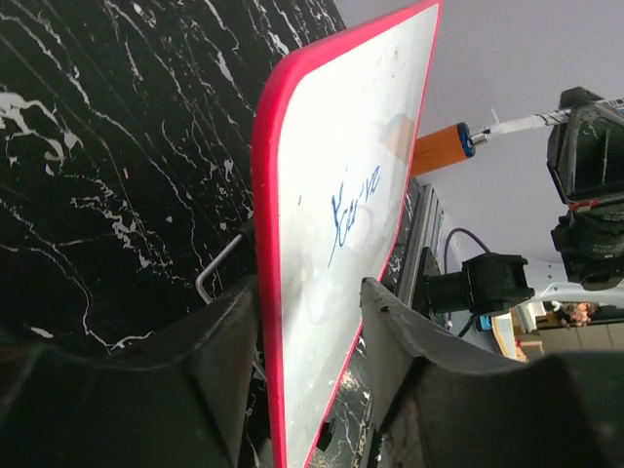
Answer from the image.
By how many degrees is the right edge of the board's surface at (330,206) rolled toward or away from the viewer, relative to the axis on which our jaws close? 68 degrees away from the viewer
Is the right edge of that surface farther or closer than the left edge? Farther
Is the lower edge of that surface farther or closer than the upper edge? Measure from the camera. Farther
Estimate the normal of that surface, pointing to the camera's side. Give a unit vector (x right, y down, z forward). x=0.92, y=0.24, z=-0.29
